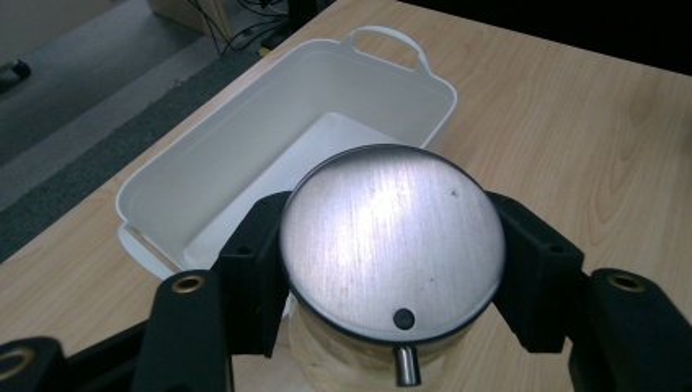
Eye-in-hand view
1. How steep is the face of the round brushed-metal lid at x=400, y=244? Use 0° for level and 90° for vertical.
4°
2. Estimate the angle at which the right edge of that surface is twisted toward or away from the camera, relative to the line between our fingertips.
0°
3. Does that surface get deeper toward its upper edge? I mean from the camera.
yes
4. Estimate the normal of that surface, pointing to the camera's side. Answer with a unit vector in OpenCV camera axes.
(0.00, -0.57, -0.82)
